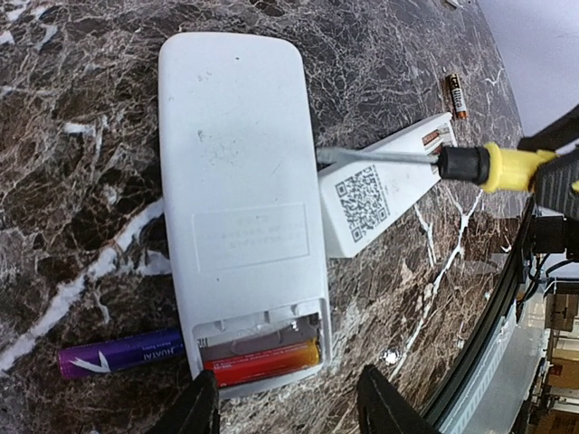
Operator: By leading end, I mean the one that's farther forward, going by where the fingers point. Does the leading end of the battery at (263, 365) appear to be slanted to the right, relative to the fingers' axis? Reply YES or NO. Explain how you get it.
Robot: Ends: right (319, 351); left (206, 376)
Axis, left to right (right, down, forward): [0.90, -0.04, 0.43]
Fingers: [-0.02, -0.40, 0.92]
Result: YES
